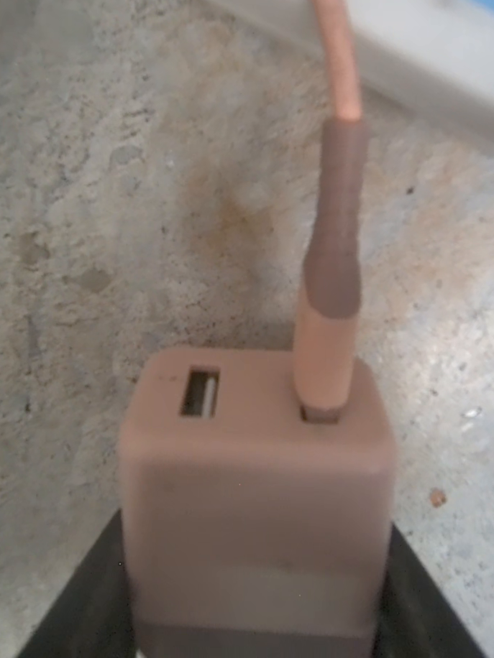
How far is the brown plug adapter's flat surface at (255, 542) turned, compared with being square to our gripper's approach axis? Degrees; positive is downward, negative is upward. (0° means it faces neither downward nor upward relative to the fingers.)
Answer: -11
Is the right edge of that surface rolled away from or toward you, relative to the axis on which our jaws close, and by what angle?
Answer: Toward by 3°.
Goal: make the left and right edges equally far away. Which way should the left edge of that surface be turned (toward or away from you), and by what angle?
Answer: Turn it toward me by 2°.
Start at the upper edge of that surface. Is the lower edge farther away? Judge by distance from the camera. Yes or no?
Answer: Yes.
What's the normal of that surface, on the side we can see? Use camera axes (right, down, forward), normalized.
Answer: (-0.04, 0.41, -0.91)
